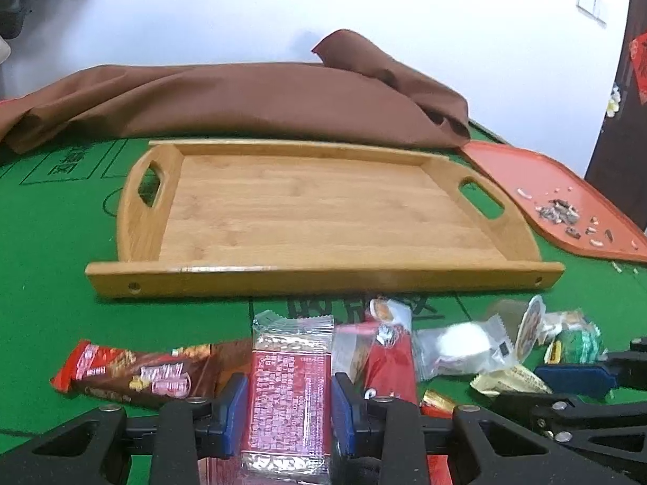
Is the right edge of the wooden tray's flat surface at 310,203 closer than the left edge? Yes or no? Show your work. Normal (right, down, forward): (0.14, -0.84, -0.52)
Result: No
